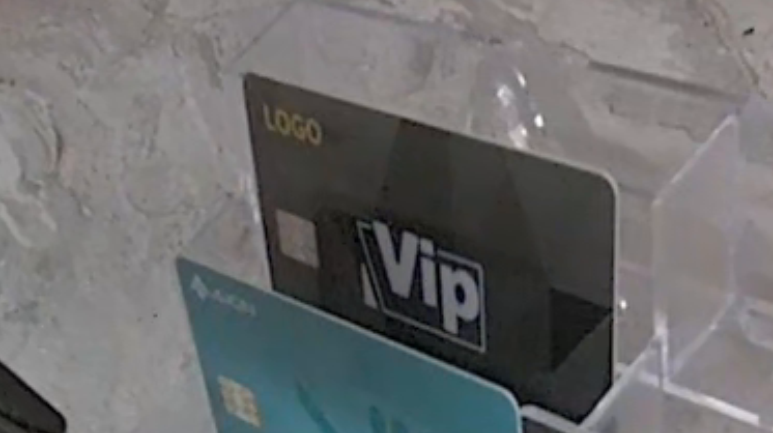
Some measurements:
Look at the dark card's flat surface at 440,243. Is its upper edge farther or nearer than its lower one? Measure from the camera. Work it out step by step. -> Normal (right, down, forward): [-0.72, 0.31, -0.63]
Result: nearer
